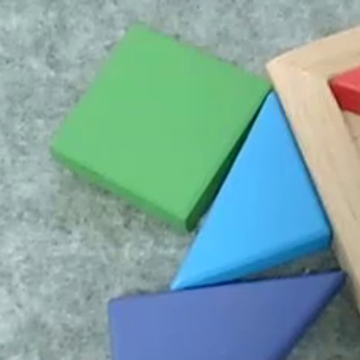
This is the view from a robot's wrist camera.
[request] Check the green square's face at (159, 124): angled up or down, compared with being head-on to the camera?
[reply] up
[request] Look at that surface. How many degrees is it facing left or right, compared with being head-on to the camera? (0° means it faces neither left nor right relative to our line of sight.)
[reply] 9° left
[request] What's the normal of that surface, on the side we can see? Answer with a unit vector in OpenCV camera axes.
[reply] x=-0.11, y=-0.47, z=-0.88
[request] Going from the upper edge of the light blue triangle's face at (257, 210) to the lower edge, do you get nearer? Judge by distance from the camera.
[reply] yes
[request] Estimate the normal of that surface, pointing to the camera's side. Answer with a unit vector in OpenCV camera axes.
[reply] x=-0.13, y=-0.47, z=-0.87
